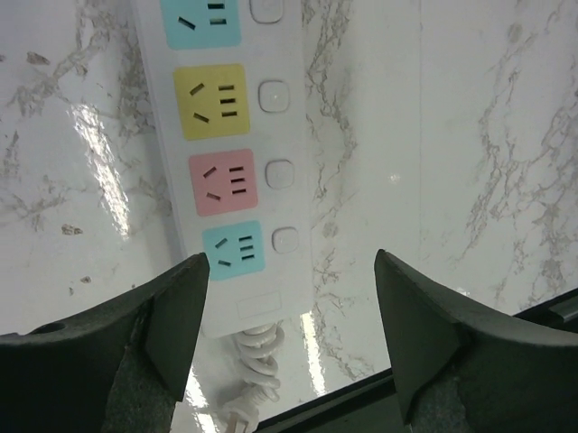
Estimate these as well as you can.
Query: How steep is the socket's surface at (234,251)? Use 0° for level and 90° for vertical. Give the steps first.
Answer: Normal (right, down, forward): [0.32, 0.36, -0.88]
Up: [0.32, 0.36, -0.88]
Result: 0°
